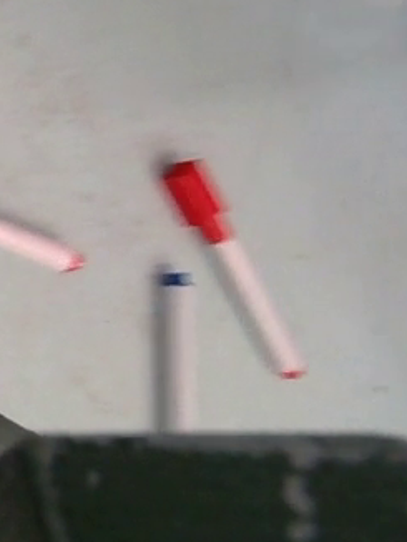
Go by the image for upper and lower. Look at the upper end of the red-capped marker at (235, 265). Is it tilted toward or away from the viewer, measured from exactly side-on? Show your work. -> Ends: upper (176, 163); lower (300, 376)
Axis, lower to upper (right, down, forward): [-0.39, -0.76, -0.53]
Result: toward the viewer
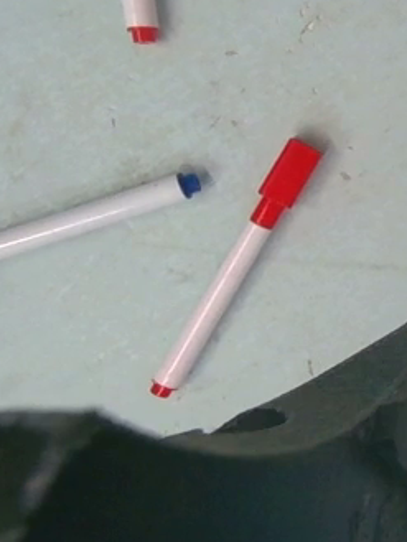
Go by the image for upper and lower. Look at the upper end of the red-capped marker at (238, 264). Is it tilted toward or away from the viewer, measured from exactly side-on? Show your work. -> Ends: upper (308, 144); lower (160, 397)
Axis, lower to upper (right, down, forward): [0.43, -0.85, -0.30]
Result: toward the viewer
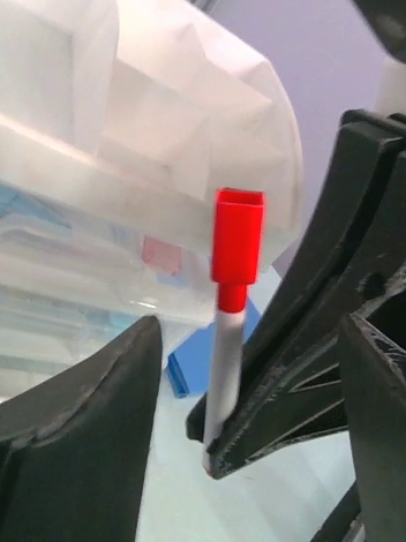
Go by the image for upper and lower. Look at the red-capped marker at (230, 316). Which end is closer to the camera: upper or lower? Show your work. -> Ends: upper (240, 190); lower (219, 449)
Axis, lower to upper (right, down, forward): [0.04, -0.86, -0.51]
Result: the upper end
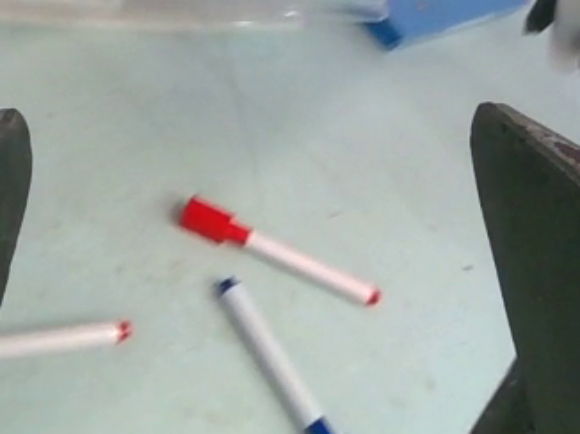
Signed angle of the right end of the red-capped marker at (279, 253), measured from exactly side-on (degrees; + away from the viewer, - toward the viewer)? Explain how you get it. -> Ends: right (379, 301); left (183, 207)
Axis, left to right (right, down, forward): [0.88, 0.41, 0.23]
Result: 14
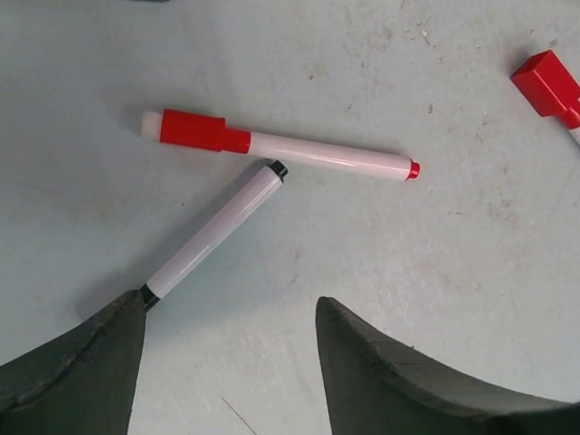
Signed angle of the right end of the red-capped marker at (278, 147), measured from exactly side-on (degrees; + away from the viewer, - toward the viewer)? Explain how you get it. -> Ends: right (419, 173); left (142, 123)
Axis, left to right (right, down, forward): [0.94, 0.14, 0.32]
Result: 17
